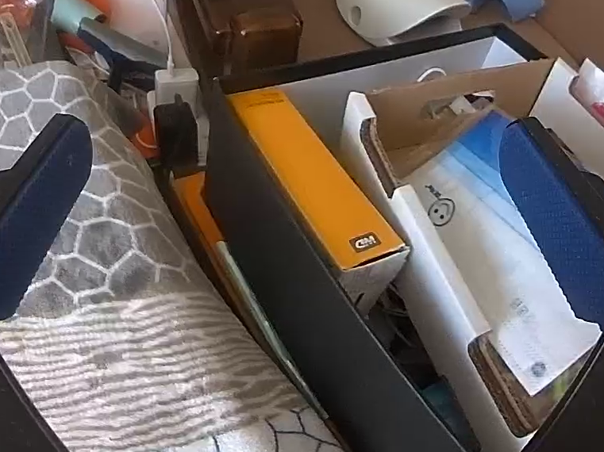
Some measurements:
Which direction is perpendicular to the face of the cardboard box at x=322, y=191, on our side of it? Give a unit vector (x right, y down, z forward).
(0.17, -0.62, -0.77)
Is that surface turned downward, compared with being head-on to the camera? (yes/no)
no
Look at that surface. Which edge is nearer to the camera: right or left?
left
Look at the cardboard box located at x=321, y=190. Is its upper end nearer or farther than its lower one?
farther
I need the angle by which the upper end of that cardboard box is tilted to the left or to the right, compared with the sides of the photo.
36° left
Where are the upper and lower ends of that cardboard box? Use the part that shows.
x=248, y=86 and x=397, y=290
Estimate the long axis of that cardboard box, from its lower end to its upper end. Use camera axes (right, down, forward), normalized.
(-0.47, -0.74, 0.48)
